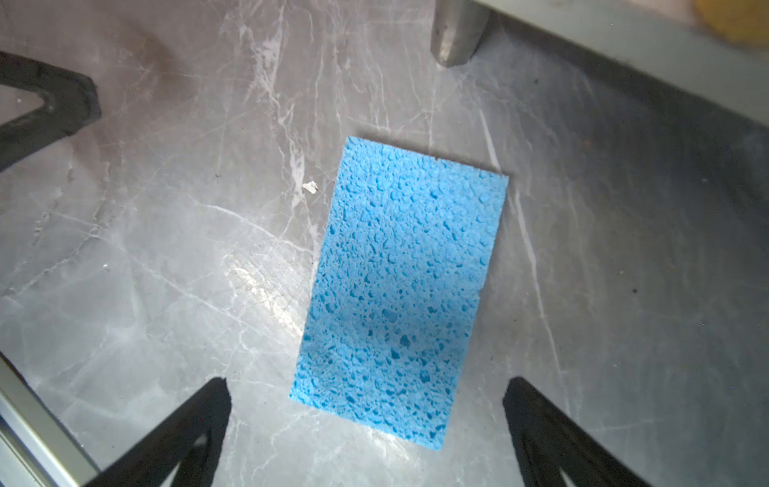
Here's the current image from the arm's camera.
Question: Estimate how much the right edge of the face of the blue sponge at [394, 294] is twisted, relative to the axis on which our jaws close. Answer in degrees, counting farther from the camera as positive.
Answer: -6

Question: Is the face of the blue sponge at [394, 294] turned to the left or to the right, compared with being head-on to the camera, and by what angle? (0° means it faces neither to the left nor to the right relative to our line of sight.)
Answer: left by 1 degree

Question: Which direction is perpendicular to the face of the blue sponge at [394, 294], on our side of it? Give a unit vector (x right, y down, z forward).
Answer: x=-0.05, y=0.04, z=-1.00

